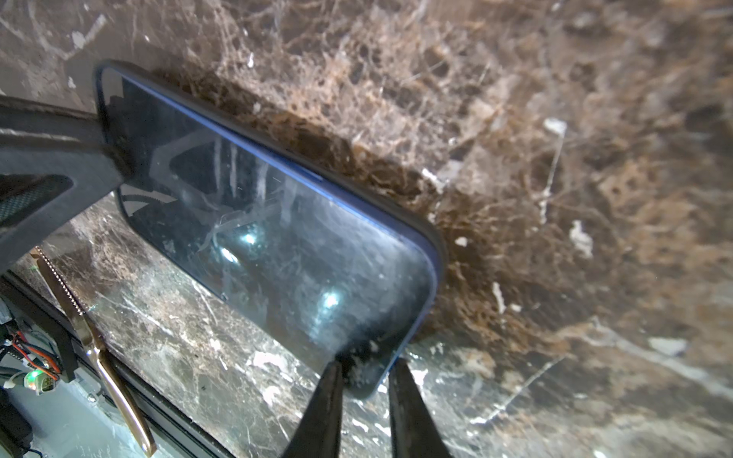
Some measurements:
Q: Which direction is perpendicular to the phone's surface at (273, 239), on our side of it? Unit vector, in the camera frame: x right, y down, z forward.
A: x=-0.41, y=0.36, z=-0.84
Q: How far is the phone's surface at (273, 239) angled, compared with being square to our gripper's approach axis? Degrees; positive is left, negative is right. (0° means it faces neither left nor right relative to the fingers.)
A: 25
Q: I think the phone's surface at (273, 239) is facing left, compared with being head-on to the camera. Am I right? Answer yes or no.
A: Yes
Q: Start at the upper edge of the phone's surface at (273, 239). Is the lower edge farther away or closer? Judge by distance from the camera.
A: Farther away
